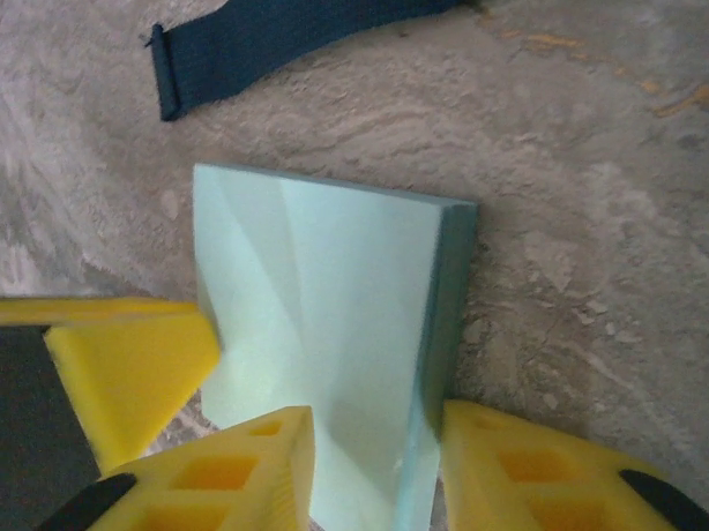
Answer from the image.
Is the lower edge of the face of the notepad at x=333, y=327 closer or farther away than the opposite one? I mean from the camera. Farther away
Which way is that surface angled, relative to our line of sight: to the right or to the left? Left
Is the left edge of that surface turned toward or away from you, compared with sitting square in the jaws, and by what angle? Away by 40 degrees
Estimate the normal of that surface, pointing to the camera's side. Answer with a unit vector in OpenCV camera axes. [-0.67, 0.14, -0.73]
